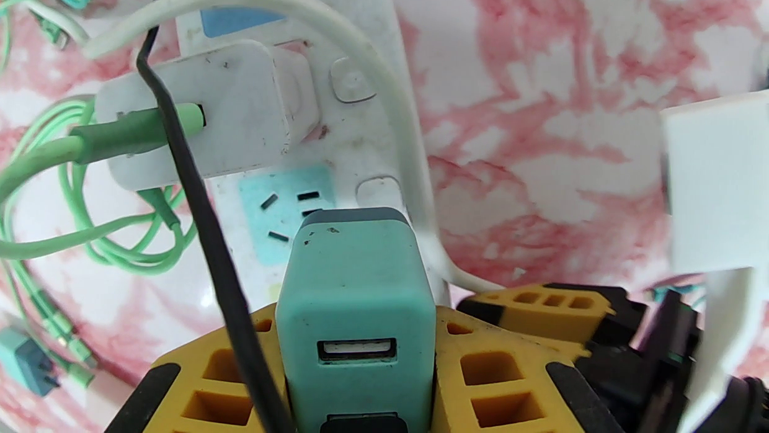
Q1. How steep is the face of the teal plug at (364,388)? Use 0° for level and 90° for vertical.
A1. 1°

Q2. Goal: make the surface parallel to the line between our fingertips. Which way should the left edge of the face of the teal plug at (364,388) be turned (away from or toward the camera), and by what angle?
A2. turn it 3° toward the camera

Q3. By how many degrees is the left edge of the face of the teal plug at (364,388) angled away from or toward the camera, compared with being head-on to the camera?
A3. 1° toward

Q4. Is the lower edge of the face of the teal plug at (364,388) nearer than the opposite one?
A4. nope

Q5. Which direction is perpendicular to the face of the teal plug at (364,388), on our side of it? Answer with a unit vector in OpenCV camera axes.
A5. (0.06, 0.31, -0.95)

